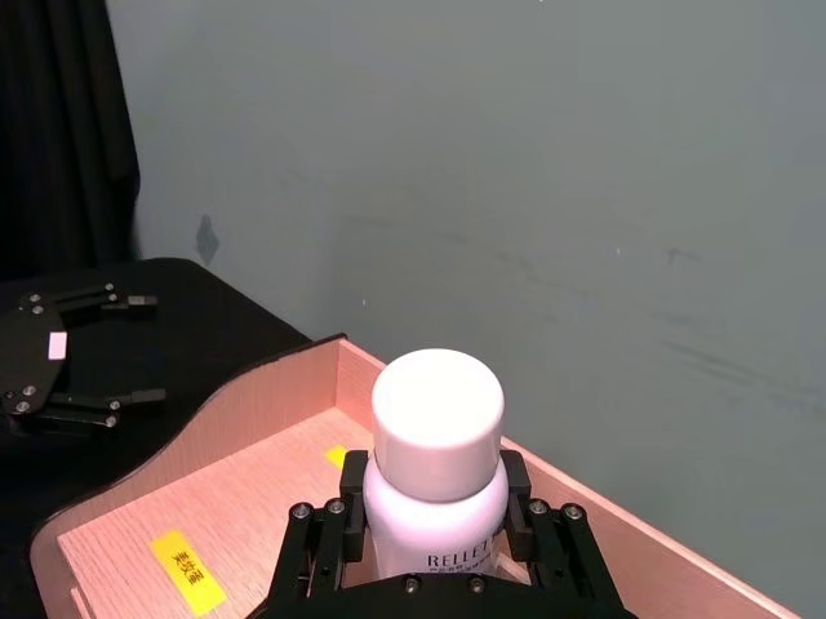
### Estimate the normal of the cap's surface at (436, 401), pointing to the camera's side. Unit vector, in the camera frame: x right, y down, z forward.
[-0.03, -0.78, -0.63]

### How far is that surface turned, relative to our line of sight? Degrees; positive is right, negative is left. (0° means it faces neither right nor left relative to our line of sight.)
0

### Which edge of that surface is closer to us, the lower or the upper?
The lower edge.

